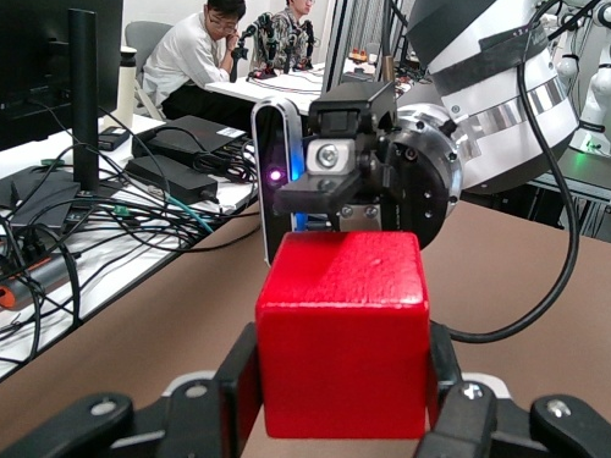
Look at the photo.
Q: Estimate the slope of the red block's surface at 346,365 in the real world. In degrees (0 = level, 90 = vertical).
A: 84 degrees
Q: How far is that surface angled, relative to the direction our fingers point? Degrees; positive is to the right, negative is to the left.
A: 0
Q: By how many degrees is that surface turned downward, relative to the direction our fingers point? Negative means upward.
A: 7
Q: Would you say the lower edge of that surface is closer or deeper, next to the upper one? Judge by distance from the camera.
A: deeper
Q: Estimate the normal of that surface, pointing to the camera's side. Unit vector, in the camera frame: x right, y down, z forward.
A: x=-0.14, y=0.32, z=-0.94
